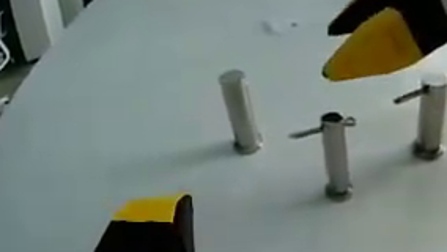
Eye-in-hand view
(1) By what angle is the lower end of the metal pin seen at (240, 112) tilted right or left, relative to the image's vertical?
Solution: 14° right
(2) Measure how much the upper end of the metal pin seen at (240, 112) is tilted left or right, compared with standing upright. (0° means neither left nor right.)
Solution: 1° left
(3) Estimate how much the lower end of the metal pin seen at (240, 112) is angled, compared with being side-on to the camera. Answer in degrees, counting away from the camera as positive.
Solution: 32
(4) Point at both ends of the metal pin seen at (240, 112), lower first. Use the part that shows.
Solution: (251, 153) and (230, 70)
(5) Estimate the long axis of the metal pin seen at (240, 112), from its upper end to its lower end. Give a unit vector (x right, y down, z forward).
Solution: x=0.23, y=0.80, z=0.55
